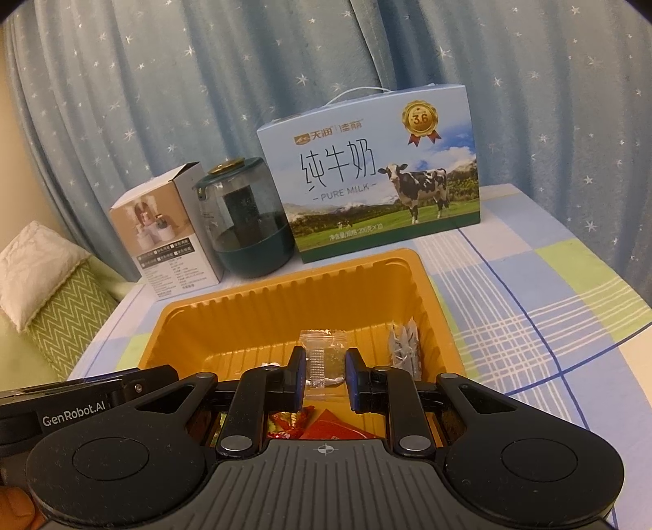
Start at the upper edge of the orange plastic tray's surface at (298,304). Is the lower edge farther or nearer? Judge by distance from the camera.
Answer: farther
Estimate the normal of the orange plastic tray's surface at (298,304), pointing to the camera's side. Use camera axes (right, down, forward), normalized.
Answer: x=-0.05, y=0.39, z=-0.92
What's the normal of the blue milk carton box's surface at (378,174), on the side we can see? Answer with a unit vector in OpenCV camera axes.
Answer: x=0.00, y=0.50, z=-0.86
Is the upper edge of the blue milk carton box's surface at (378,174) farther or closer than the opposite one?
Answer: closer
